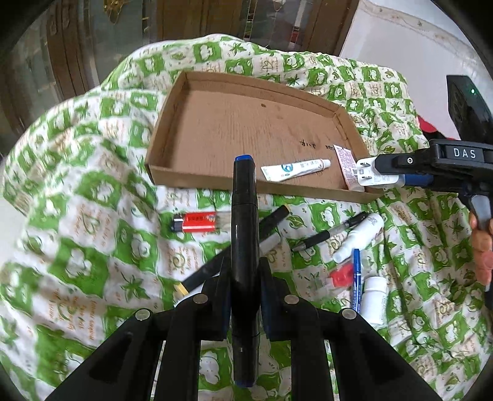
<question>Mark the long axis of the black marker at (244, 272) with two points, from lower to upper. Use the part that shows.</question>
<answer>(245, 387) and (243, 155)</answer>
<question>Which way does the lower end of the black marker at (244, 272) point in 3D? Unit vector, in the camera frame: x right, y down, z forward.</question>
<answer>x=0.01, y=0.92, z=-0.38</answer>
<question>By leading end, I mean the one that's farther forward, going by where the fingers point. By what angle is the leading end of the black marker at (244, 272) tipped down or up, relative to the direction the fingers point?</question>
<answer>up by 55°</answer>
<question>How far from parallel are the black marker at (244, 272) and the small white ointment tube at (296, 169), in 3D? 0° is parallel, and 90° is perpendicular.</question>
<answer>71°</answer>
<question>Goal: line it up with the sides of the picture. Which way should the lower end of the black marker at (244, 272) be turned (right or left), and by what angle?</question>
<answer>0°</answer>
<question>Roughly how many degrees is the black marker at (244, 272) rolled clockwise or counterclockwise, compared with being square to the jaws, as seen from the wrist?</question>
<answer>counterclockwise by 1°</answer>
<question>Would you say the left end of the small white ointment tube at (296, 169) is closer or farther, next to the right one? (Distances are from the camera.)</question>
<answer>closer</answer>
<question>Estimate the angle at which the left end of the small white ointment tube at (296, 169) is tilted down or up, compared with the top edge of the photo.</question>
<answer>down by 12°</answer>
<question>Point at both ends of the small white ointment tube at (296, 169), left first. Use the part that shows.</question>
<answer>(262, 177) and (330, 162)</answer>
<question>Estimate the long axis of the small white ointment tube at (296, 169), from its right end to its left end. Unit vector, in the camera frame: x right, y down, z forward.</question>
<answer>x=-0.93, y=0.26, z=-0.26</answer>
